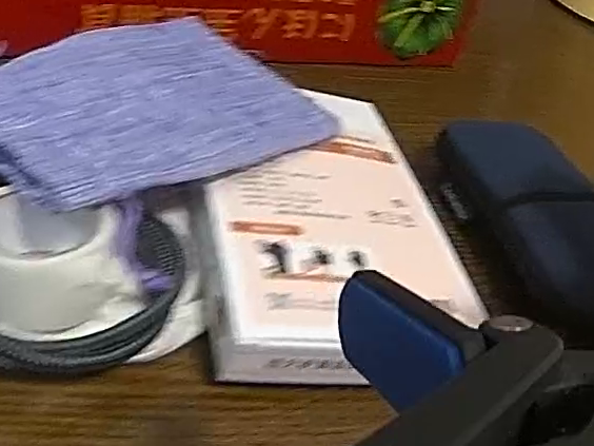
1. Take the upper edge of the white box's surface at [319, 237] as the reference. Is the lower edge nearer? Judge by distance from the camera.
yes
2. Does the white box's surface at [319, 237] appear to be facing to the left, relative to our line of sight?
no
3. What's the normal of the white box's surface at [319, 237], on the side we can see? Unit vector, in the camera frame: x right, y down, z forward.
(0.30, -0.72, -0.62)
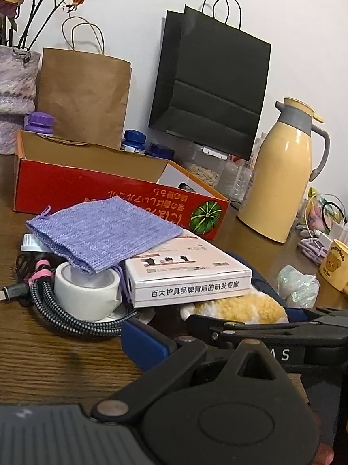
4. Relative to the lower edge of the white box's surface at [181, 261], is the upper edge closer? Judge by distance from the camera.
no
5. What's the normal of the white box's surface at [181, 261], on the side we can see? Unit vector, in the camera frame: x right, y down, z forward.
(0.01, -0.97, -0.24)
